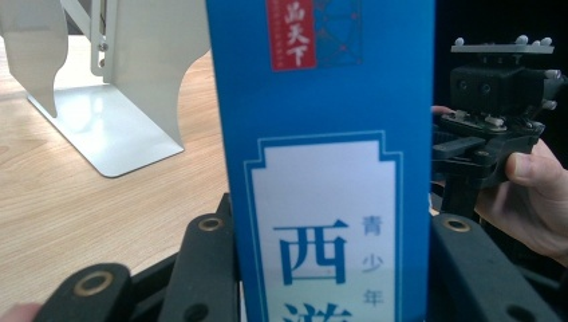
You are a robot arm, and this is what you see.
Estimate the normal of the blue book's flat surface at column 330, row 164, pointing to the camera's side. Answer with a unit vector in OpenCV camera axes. [-0.09, 0.31, -0.95]
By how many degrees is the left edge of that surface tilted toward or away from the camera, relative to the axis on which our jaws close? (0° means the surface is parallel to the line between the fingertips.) away by 5°
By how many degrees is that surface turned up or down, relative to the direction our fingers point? 0°
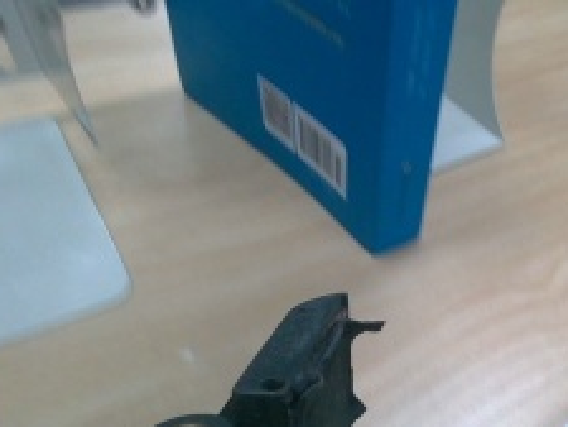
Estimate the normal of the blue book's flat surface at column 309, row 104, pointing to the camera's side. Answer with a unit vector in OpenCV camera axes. [-0.82, 0.41, -0.39]
